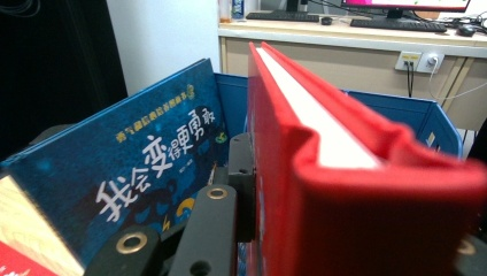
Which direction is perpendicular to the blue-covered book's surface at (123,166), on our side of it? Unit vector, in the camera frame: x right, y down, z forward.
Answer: [0.90, 0.07, -0.42]
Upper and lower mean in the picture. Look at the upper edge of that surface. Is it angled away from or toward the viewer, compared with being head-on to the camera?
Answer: toward
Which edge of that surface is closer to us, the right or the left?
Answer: left
